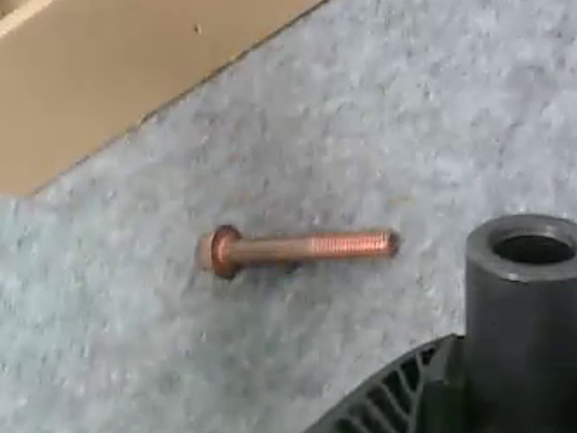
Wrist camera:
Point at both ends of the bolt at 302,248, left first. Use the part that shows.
197,255 and 399,242

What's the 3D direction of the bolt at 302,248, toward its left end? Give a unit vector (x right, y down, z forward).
[-0.84, 0.07, 0.54]

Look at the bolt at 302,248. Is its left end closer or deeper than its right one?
Deeper.

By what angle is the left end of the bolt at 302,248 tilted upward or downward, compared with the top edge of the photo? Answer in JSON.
{"direction": "down", "degrees": 4}

